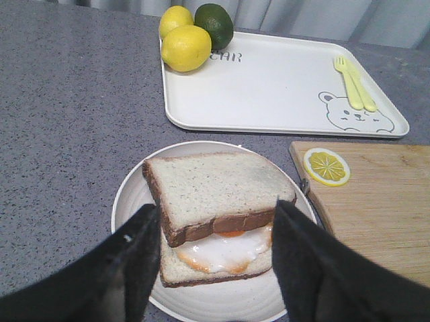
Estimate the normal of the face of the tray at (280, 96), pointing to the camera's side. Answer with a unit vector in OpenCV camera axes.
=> (0.19, -0.65, -0.73)
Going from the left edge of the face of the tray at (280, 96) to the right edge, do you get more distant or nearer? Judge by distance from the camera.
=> more distant
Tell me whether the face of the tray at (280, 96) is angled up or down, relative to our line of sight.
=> up
